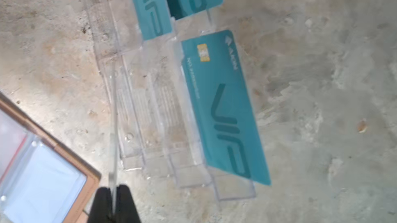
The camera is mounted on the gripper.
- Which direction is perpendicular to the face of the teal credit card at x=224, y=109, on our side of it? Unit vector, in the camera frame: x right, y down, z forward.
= (-0.72, 0.34, -0.60)
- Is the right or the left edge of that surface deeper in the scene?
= Left.
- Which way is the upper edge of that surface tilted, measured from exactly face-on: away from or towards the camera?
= Towards.
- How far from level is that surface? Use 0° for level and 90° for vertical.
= 53°.
